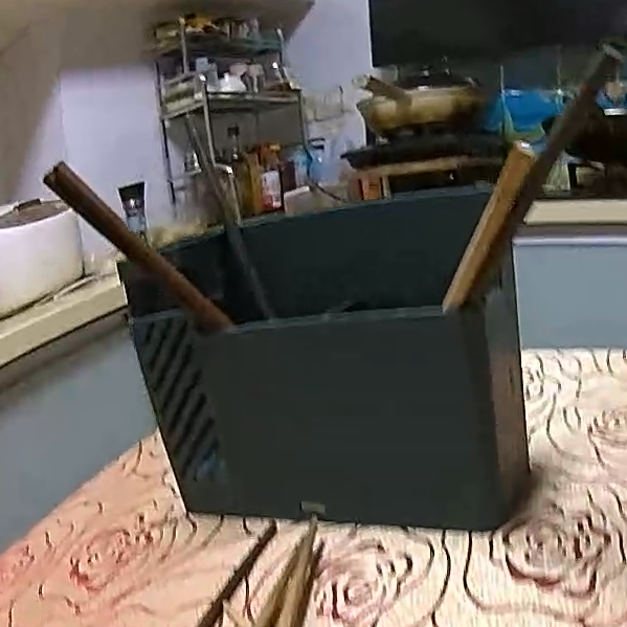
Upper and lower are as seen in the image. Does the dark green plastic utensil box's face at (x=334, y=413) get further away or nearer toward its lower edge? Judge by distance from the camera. further away
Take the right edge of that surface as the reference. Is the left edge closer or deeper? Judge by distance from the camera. deeper
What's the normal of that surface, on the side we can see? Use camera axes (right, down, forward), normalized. x=-0.49, y=0.28, z=-0.82
